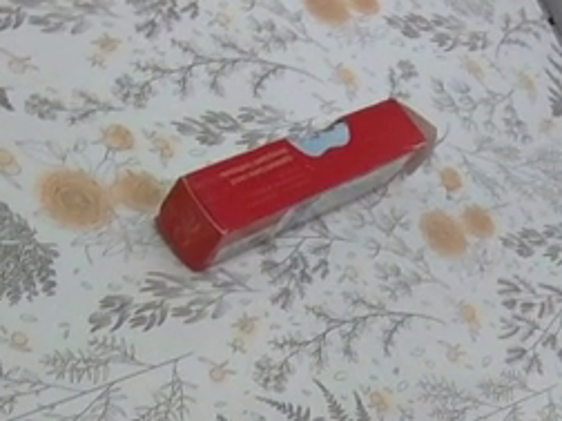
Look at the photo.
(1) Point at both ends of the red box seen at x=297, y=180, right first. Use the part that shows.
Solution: x=432, y=123 and x=164, y=238
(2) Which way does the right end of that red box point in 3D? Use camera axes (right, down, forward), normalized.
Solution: [0.73, -0.33, 0.61]
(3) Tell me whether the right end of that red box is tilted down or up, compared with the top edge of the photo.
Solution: up
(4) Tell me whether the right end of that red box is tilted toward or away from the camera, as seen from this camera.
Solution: away
